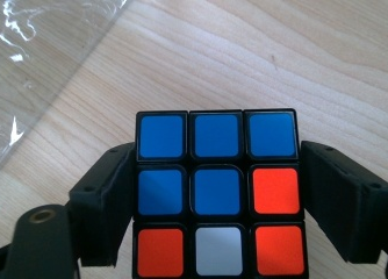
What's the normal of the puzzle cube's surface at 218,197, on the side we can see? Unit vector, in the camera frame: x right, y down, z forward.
x=-0.02, y=-0.20, z=-0.98
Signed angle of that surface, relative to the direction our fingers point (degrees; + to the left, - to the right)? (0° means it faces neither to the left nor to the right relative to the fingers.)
2
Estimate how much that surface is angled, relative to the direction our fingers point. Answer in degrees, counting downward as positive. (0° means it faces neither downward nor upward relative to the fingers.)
-29
